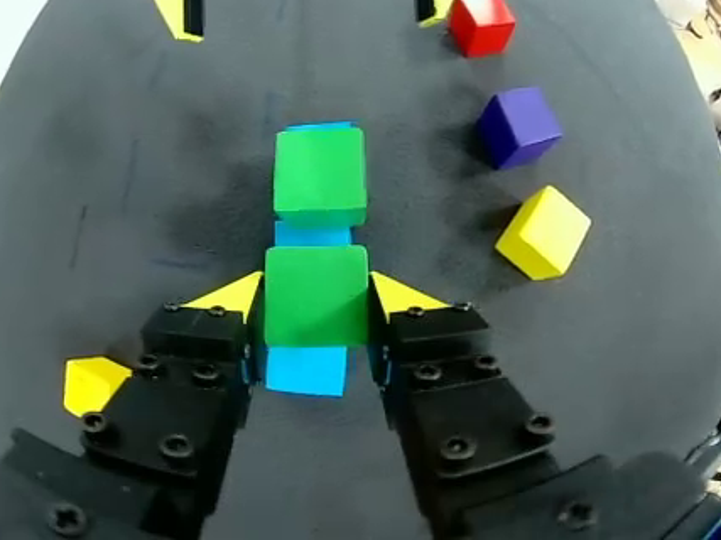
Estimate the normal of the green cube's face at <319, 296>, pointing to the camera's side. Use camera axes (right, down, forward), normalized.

(0.04, -0.11, -0.99)

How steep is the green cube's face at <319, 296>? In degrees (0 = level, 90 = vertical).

2°

